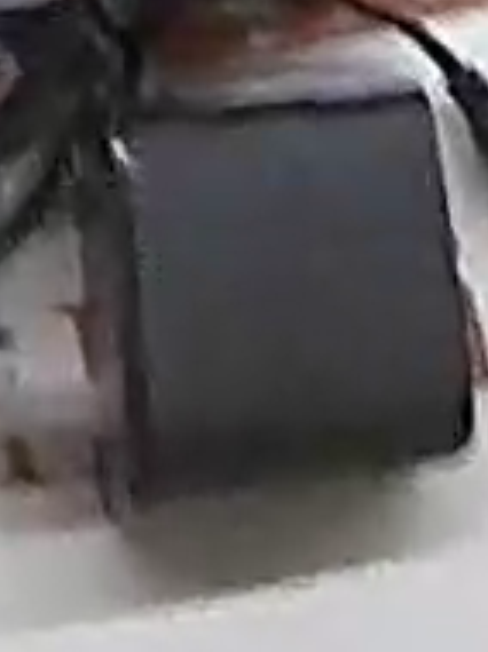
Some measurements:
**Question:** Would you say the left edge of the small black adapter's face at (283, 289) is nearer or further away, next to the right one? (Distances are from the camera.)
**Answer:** Nearer.

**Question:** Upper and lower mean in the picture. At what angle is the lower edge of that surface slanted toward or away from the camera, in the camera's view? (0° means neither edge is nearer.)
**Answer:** Toward by 11°.

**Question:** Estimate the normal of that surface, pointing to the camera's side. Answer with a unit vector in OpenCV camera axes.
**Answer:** x=0.21, y=-0.18, z=-0.96

